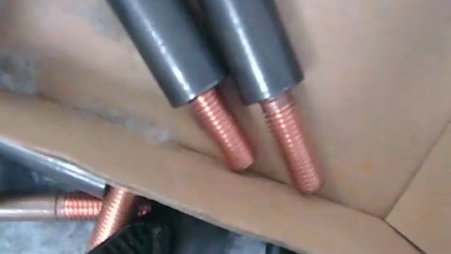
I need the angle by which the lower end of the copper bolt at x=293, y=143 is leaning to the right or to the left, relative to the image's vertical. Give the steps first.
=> Ends: lower x=313, y=192; upper x=274, y=96
Result: 22 degrees right
